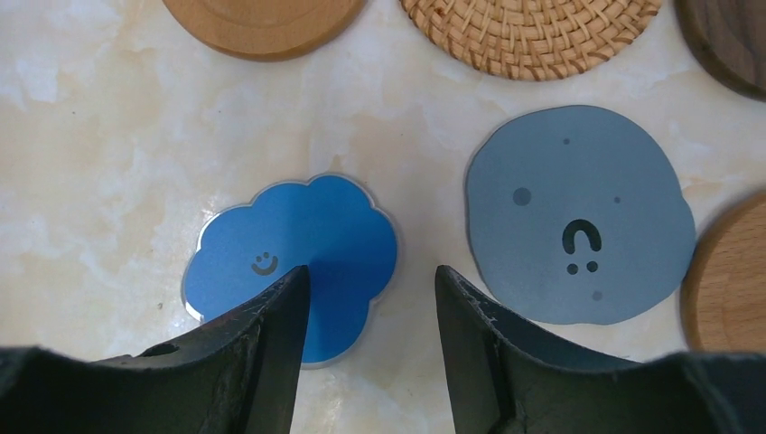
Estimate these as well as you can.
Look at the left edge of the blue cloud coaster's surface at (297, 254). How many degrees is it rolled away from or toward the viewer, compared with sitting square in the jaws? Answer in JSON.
{"direction": "away", "degrees": 3}

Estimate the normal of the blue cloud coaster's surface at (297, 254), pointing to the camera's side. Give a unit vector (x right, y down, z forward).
[-0.05, 0.04, -1.00]

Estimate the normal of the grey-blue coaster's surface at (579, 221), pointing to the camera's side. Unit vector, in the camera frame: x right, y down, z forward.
[-0.04, 0.03, -1.00]

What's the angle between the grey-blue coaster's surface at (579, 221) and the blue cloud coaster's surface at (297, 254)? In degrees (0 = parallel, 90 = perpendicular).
1°.

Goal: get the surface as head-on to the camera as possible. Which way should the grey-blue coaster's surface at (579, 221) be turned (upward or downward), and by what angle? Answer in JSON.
{"turn": "up", "degrees": 2}

